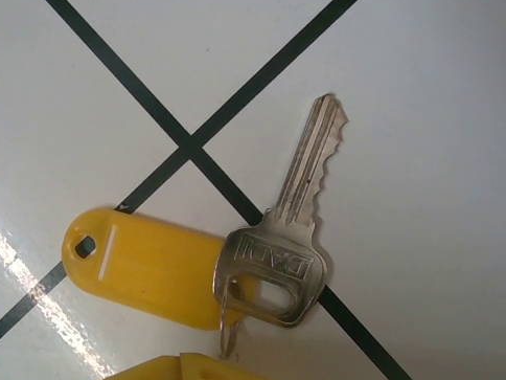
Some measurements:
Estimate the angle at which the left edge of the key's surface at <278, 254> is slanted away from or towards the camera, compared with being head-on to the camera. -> 7 degrees towards
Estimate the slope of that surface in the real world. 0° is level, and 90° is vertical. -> 6 degrees
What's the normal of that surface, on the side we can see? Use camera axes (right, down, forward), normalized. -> (0.07, -0.08, -0.99)
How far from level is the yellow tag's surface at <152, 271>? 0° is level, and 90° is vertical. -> 1 degree
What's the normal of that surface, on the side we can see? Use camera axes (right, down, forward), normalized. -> (-0.03, -0.03, -1.00)
